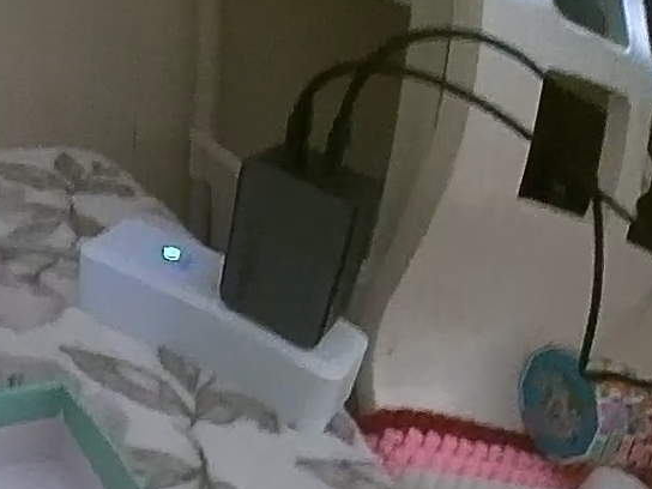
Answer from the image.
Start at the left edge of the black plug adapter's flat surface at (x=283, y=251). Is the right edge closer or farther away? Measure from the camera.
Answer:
closer
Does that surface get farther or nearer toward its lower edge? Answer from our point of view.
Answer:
farther
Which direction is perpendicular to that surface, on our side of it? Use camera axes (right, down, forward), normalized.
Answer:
[-0.31, 0.36, -0.88]
